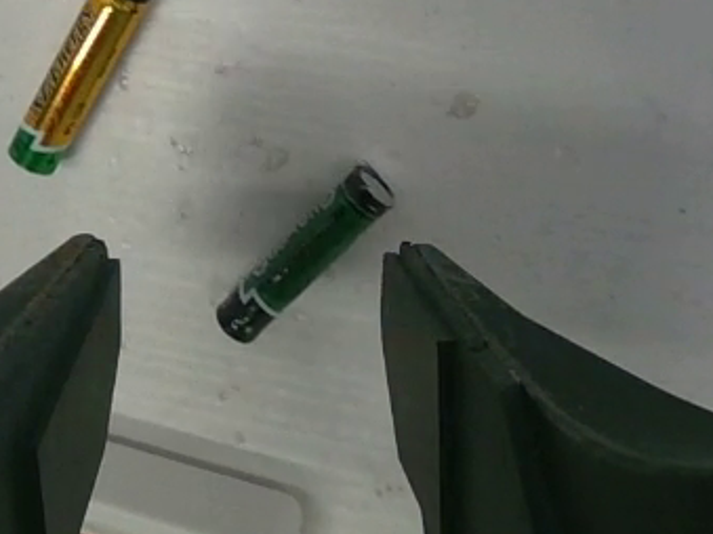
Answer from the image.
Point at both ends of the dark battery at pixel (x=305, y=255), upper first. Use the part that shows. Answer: (x=381, y=177) and (x=227, y=334)
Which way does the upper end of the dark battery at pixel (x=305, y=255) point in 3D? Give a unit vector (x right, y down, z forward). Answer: x=0.65, y=-0.64, z=-0.40
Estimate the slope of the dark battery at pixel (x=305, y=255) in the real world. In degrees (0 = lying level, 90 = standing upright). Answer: 0 degrees
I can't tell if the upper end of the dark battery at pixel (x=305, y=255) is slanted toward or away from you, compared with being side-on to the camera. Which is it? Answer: toward me
